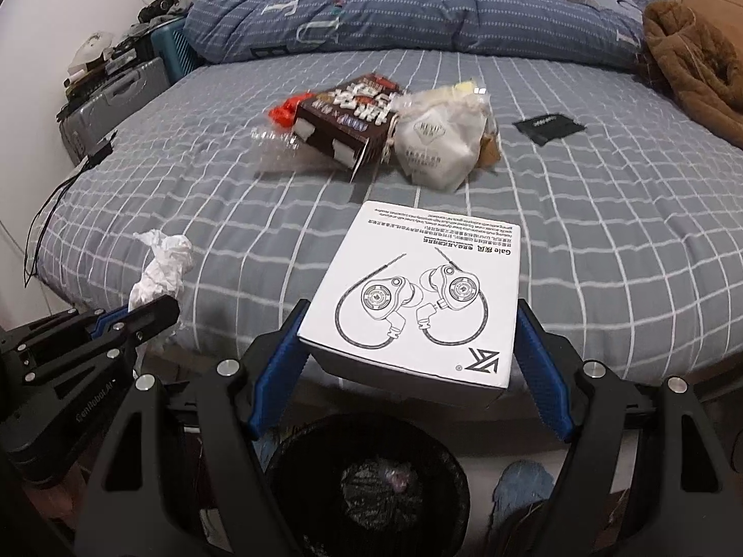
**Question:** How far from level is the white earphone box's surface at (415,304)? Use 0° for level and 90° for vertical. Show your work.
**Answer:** Normal (right, down, forward): (-0.11, -0.55, -0.83)
Up: (-0.11, -0.60, -0.79)
Result: 3°

